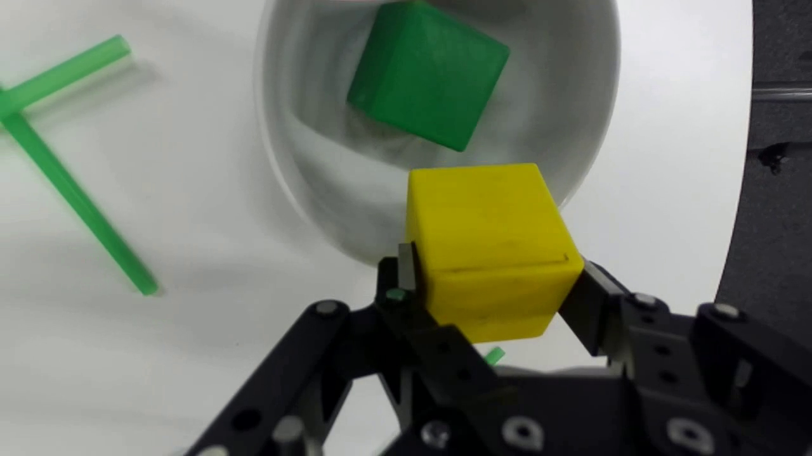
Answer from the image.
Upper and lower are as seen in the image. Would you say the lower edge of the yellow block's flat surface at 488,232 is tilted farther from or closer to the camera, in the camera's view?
Closer to the camera
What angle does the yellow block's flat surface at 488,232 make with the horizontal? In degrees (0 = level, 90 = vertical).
65°
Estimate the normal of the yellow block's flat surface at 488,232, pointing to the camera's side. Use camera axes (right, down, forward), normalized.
x=0.03, y=-0.66, z=-0.75
